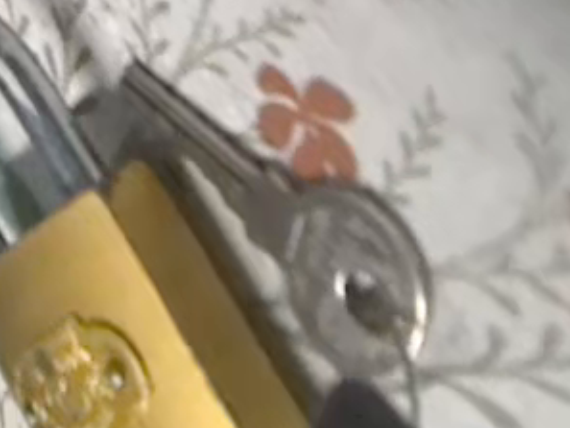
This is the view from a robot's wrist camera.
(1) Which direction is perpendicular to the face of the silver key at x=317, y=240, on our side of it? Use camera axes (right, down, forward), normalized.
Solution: x=-0.66, y=0.47, z=-0.59
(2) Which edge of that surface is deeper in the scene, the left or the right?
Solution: Left
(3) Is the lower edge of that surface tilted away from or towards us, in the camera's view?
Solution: Away
